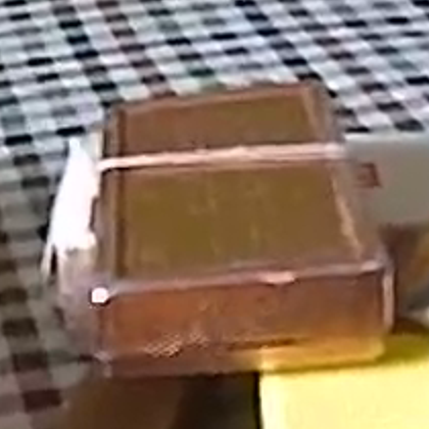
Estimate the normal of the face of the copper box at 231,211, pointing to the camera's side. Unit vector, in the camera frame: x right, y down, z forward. [-0.09, -0.87, -0.48]
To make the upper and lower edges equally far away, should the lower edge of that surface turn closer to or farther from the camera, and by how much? turn it farther from the camera by 61 degrees
